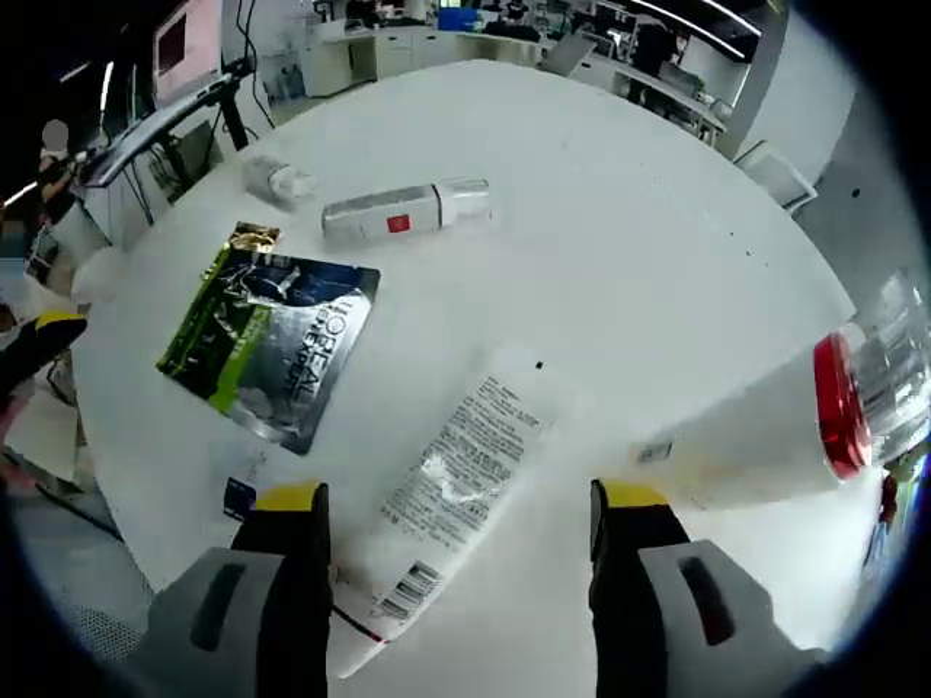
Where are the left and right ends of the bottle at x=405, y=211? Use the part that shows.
x=322, y=230 and x=489, y=198
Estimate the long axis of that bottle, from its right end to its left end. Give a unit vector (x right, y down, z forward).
[-0.95, 0.24, -0.19]
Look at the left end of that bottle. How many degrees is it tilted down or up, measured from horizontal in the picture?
down by 11 degrees
